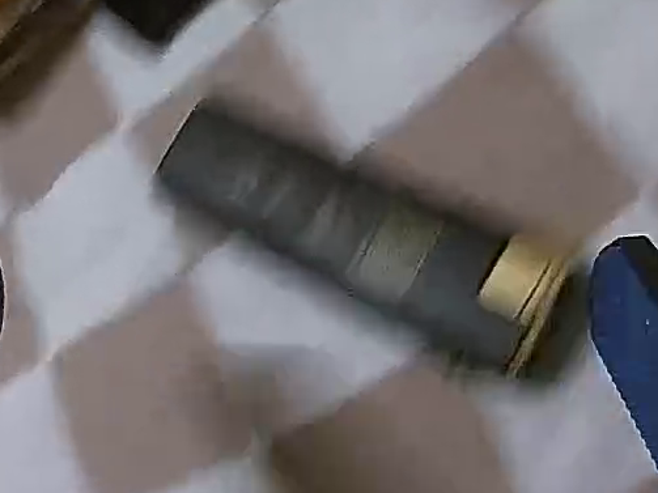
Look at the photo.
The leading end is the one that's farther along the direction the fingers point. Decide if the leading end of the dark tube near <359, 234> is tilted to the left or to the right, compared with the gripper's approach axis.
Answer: left
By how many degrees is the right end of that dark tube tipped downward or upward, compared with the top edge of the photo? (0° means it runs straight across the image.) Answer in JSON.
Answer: {"direction": "down", "degrees": 28}
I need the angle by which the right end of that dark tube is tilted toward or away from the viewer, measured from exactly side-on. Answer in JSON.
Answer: {"direction": "toward", "degrees": 29}
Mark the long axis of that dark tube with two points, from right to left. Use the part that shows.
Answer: <544, 329> and <177, 133>
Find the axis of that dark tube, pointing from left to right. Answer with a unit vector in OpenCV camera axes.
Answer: [0.76, 0.44, -0.47]
